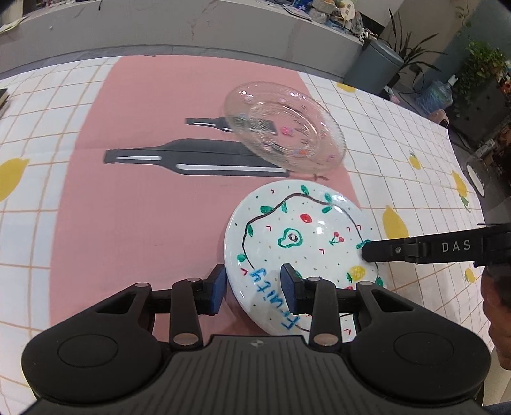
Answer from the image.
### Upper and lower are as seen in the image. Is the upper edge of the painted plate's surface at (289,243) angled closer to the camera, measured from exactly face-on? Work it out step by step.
Normal (right, down, forward): (0.30, -0.47, -0.83)
Result: No.

